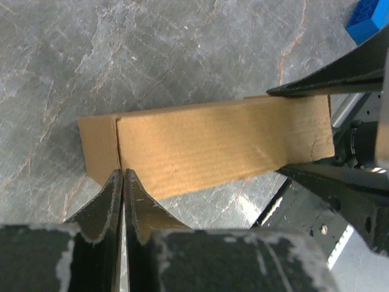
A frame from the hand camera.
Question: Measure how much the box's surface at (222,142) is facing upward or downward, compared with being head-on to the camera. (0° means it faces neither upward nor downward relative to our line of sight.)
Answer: Upward by 3°

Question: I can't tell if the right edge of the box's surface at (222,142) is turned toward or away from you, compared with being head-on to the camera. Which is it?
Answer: Away from me

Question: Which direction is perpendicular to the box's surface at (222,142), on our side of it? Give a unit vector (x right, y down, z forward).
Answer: [0.57, -0.03, -0.82]

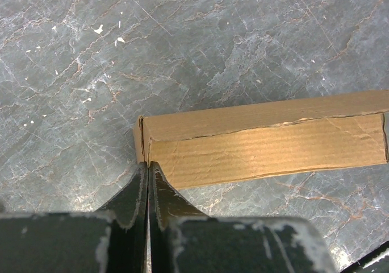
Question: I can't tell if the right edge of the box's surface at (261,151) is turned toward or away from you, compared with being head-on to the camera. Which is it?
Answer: Away from me

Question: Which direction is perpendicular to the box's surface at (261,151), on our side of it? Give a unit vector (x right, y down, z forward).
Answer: [0.28, 0.10, -0.95]

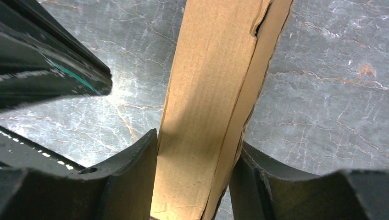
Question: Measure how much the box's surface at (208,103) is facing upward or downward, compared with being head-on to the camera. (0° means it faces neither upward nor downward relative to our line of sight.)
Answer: Downward by 9°

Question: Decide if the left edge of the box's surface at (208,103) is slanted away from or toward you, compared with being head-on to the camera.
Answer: Away from me

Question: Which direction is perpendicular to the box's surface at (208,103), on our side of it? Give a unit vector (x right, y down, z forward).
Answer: [-0.27, 0.18, -0.95]

